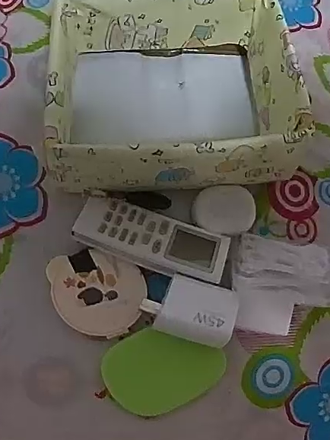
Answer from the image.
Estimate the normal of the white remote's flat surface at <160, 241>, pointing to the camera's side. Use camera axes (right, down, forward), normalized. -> x=0.24, y=-0.50, z=-0.83
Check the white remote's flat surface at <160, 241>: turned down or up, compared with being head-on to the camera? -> Up.
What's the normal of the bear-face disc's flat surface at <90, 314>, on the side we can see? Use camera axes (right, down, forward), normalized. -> x=0.11, y=-0.27, z=-0.96
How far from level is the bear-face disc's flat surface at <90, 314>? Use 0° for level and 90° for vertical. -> 1°.
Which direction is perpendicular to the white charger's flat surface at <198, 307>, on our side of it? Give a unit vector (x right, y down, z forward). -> x=0.19, y=-0.49, z=-0.85
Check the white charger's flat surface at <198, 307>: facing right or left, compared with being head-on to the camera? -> Right.
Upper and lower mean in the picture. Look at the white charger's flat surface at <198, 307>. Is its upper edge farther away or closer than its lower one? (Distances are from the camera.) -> Farther away.
